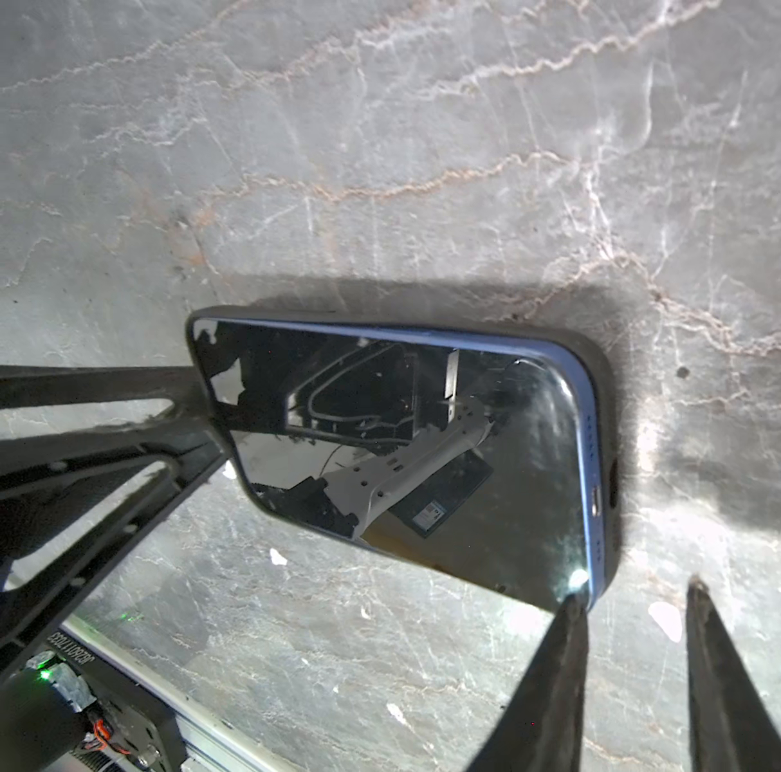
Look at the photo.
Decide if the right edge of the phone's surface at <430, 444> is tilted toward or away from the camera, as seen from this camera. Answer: Toward the camera
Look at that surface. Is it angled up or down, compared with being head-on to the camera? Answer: Down
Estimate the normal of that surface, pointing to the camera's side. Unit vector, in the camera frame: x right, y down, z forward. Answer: [-0.74, 0.32, -0.59]
